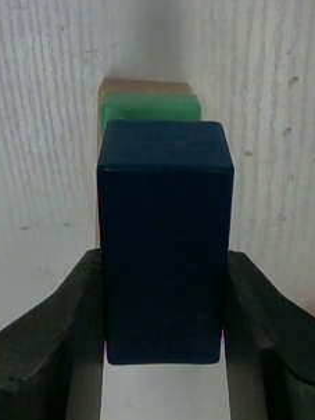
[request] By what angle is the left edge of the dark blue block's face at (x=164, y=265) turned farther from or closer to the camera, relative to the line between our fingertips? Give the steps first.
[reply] Normal (right, down, forward): x=-0.02, y=0.45, z=-0.89
Line between the fingertips: x=1.00, y=0.00, z=-0.03
Result: 0°
